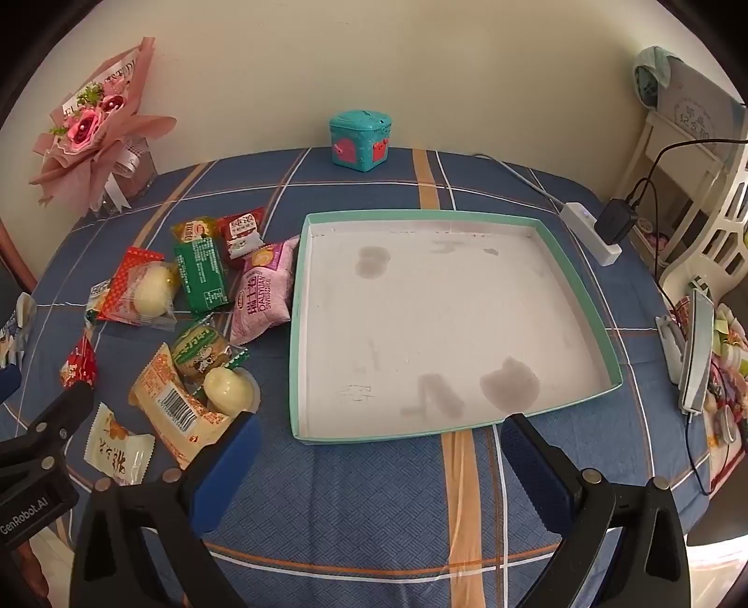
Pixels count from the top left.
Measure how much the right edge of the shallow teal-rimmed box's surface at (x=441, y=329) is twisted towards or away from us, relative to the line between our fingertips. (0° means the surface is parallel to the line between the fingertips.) away by 2°
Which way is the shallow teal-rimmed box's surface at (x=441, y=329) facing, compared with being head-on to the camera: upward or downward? up
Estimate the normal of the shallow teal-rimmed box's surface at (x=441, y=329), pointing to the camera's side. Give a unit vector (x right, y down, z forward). [0.03, -0.59, -0.81]
